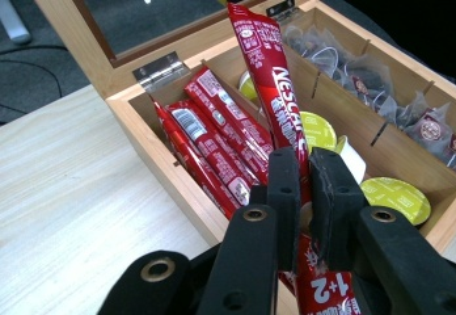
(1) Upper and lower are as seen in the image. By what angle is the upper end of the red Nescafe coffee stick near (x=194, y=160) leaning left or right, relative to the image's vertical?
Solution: 36 degrees left
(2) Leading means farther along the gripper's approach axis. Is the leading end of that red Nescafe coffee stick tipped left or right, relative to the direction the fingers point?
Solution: left
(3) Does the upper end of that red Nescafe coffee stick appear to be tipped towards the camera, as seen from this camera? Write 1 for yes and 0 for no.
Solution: 0
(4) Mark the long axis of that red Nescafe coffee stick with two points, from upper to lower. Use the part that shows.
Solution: (x=152, y=102) and (x=233, y=215)
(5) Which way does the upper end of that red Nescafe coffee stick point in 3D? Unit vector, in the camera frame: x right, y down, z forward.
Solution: (-0.56, -0.72, 0.41)
